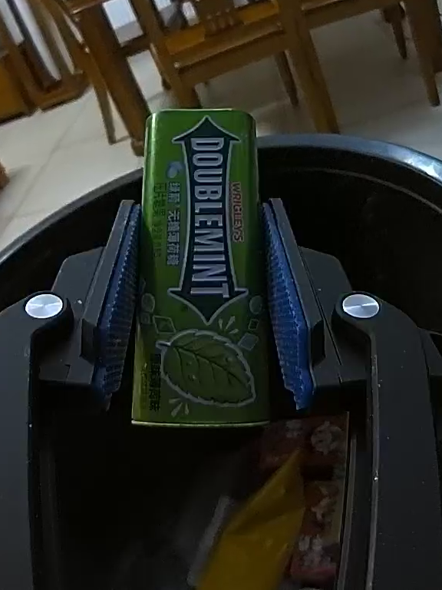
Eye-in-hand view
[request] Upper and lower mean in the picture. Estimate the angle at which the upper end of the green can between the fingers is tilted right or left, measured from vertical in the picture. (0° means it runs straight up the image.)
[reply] 1° left
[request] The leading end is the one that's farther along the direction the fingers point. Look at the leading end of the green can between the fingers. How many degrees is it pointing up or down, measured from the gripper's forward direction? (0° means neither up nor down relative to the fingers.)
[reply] 49° up
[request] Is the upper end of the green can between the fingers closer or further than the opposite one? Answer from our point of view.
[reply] Further
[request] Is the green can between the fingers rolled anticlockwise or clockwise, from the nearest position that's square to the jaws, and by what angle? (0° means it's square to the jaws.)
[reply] 2° anticlockwise
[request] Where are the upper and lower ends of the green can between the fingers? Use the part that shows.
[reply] (196, 109) and (204, 426)
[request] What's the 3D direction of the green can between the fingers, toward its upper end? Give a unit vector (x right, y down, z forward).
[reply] [-0.04, -1.00, 0.07]
